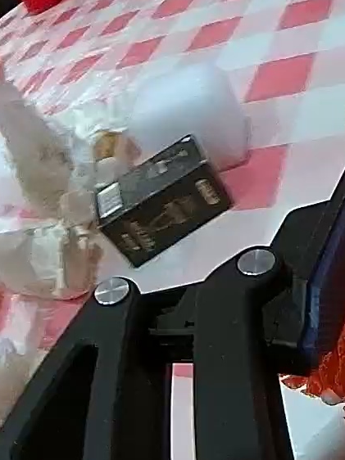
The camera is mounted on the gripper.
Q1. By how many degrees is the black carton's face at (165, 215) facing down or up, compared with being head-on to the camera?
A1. down by 34°

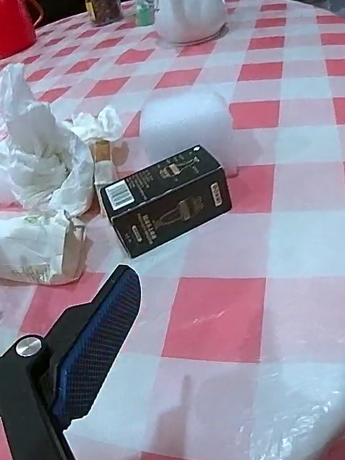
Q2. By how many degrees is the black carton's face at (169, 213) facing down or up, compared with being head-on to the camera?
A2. down by 34°

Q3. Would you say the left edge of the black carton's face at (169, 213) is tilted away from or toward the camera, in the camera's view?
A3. toward the camera

